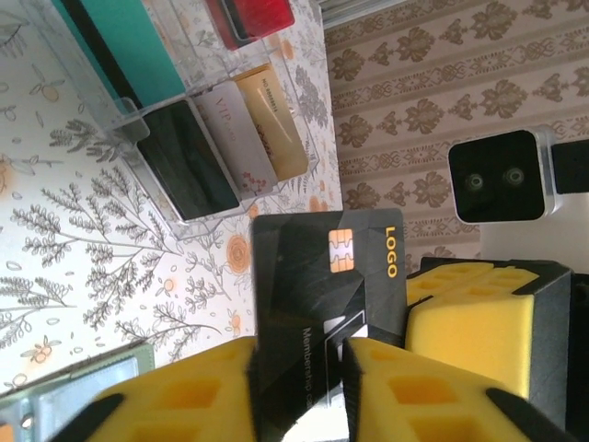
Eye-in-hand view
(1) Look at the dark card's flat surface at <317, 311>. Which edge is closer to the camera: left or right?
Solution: The left edge.
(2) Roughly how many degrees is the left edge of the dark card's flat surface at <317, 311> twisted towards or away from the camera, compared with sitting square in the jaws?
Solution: Towards the camera by 37°.
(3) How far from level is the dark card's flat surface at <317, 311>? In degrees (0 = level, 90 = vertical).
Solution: 28°.
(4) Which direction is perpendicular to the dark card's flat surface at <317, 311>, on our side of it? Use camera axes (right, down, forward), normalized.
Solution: x=0.59, y=0.00, z=-0.81
